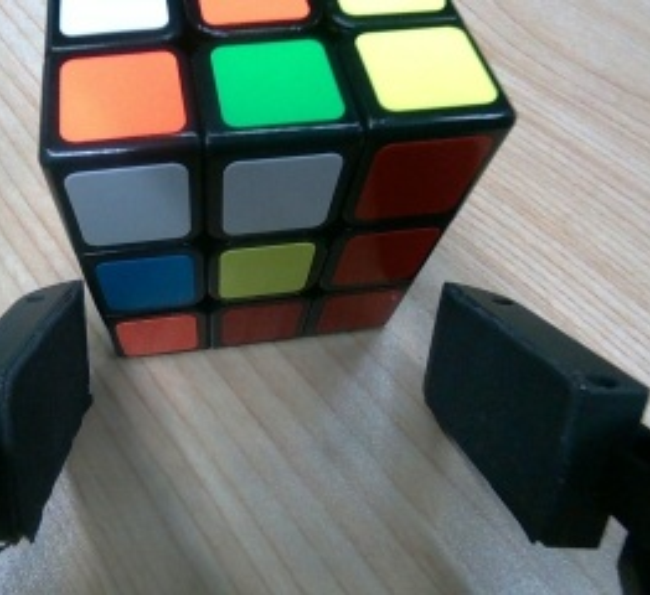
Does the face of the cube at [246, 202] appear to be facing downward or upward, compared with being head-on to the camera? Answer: down
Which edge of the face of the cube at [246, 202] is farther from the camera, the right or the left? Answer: right
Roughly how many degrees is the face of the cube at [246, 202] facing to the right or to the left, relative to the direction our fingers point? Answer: 9 degrees right
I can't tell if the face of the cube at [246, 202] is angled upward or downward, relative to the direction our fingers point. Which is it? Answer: down
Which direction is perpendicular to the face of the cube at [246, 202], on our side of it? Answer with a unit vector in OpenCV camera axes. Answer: (0.21, 0.86, -0.46)
